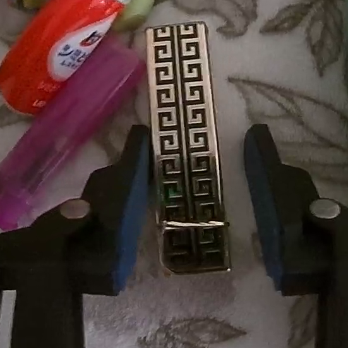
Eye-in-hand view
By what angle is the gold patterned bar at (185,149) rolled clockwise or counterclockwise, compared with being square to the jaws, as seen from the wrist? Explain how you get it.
Ends: upper (174,23); lower (198,273)
Axis, lower to upper (right, down, forward): [-0.08, -0.99, 0.07]
Fingers: [0.05, -0.58, 0.81]
Result: 7 degrees CCW
